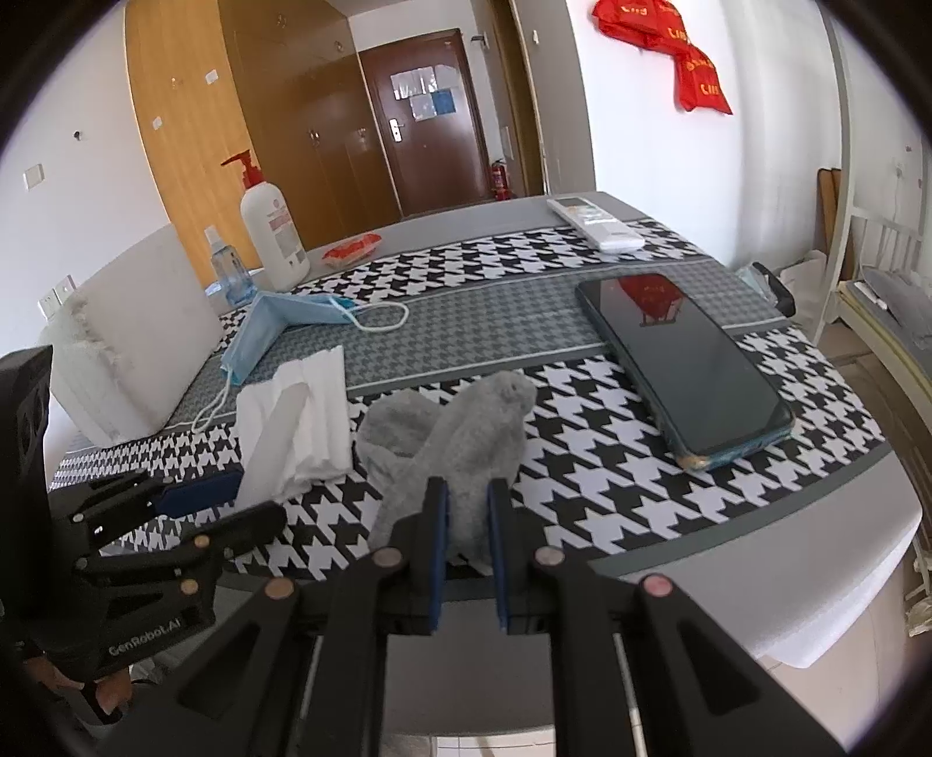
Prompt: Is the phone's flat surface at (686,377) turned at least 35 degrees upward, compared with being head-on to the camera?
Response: yes

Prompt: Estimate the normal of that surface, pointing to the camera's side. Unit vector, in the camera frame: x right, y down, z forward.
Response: x=-0.20, y=-0.75, z=-0.64

